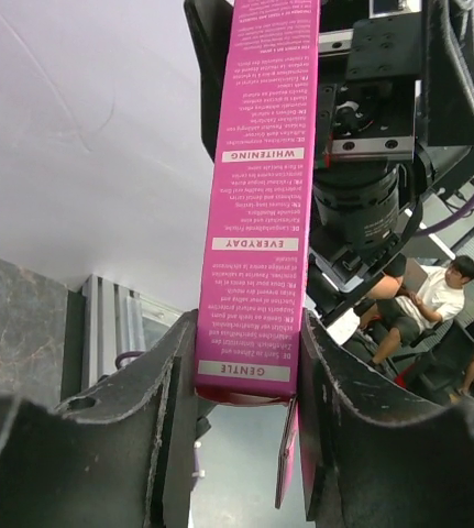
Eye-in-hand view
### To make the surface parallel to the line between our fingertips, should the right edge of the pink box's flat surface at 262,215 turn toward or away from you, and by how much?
Turn it 12° away from me.

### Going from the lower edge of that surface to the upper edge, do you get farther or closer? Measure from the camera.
Farther.

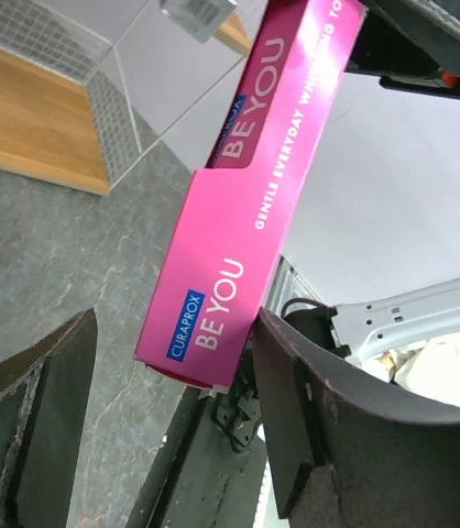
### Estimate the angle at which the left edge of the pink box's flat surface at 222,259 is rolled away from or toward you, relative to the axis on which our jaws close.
4° away.

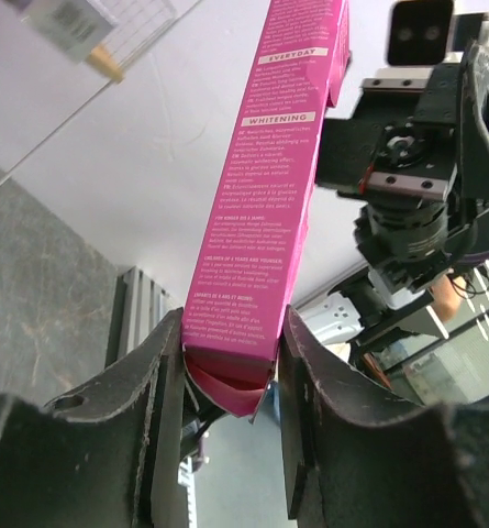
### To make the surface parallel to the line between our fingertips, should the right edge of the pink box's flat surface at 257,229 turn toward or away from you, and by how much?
Turn it 19° away from me.

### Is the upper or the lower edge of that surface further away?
Upper.

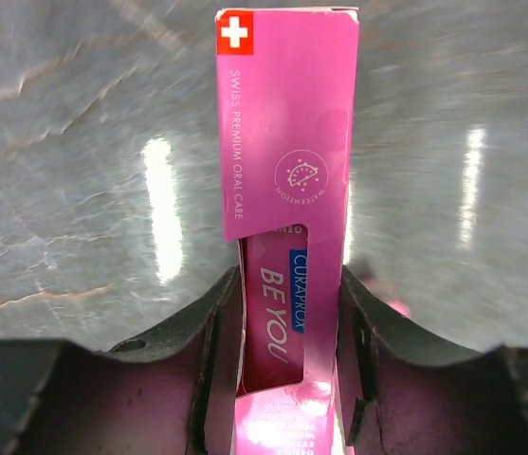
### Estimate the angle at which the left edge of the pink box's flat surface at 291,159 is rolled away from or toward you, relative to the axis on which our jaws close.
3° away.

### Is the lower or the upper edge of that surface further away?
Lower.

